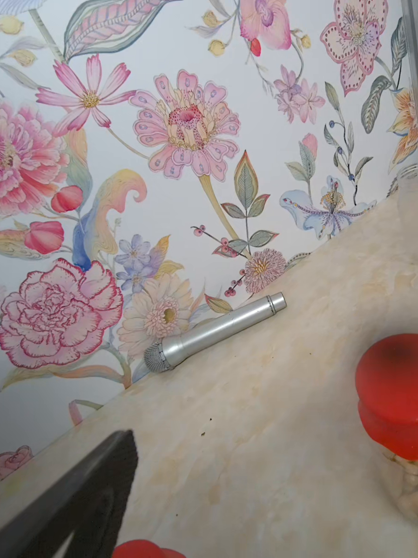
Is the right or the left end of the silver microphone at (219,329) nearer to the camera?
right
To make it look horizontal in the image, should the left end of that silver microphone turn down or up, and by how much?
turn it 25° up
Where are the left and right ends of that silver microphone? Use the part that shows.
(145,364) and (284,298)
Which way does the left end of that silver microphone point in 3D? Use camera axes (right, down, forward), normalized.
x=-0.90, y=0.40, z=0.16
